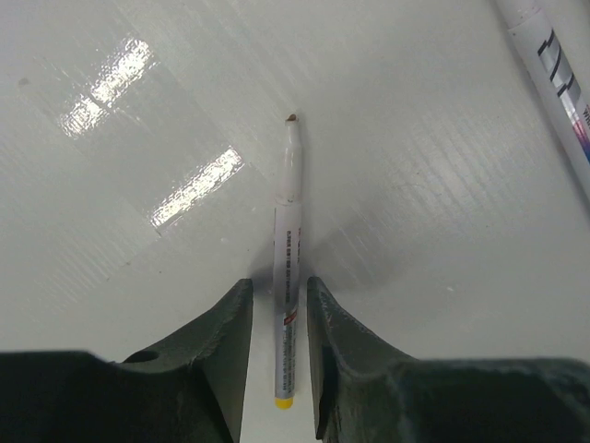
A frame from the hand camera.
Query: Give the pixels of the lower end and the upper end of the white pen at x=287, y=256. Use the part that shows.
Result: x=282, y=408 and x=293, y=114
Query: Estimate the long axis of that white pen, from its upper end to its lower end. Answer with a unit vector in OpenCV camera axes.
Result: x=-0.04, y=0.96, z=0.29
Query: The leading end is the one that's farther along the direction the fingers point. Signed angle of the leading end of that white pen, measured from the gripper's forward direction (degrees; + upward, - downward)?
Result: 60
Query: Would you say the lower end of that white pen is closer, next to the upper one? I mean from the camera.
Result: No.
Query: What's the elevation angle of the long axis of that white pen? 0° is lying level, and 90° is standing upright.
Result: 5°.
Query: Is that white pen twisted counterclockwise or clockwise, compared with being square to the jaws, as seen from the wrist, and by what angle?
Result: 3° clockwise.
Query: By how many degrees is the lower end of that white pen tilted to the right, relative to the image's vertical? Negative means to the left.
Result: -2
